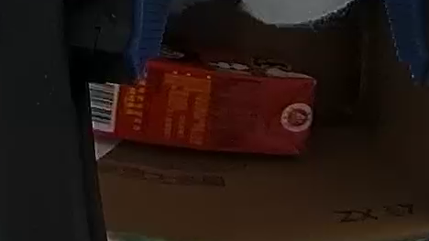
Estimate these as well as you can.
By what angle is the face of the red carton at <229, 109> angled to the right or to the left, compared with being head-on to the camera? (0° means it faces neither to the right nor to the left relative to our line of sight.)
6 deg to the right

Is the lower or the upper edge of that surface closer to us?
the upper edge

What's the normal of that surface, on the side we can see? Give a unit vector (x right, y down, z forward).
x=0.07, y=0.40, z=-0.92

